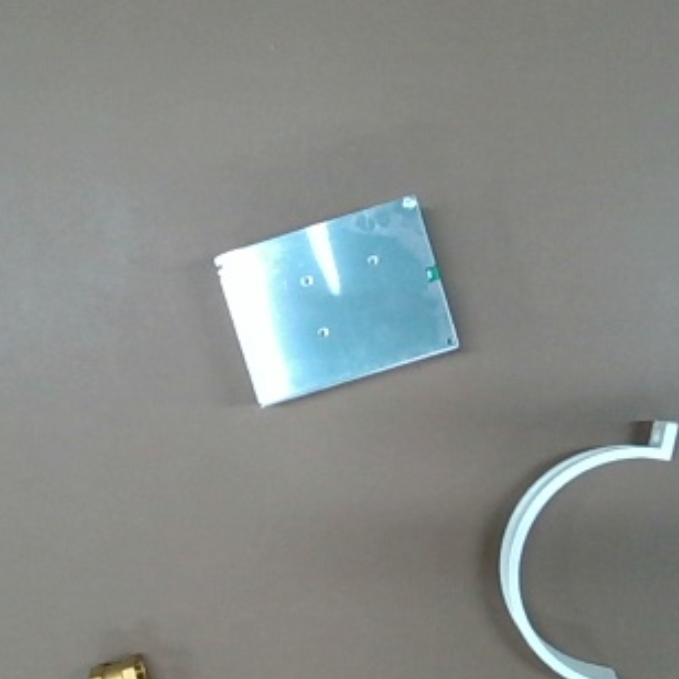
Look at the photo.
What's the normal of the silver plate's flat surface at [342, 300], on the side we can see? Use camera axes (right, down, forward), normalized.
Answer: x=0.04, y=0.04, z=-1.00
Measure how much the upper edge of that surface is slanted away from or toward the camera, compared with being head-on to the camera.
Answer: 0 degrees
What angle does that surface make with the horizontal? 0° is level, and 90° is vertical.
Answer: 2 degrees
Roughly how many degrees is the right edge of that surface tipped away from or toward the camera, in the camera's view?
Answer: away by 3 degrees
